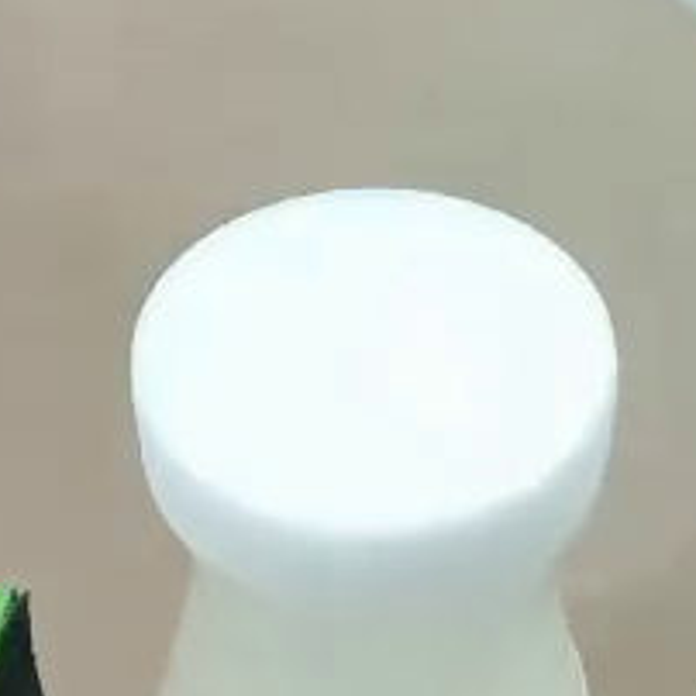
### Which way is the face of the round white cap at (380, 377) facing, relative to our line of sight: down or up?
Up

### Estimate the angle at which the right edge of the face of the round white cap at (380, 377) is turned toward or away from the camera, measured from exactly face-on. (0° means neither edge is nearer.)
1 degree toward

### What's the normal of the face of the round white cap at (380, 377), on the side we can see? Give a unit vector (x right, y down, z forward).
(-0.04, -0.68, -0.73)

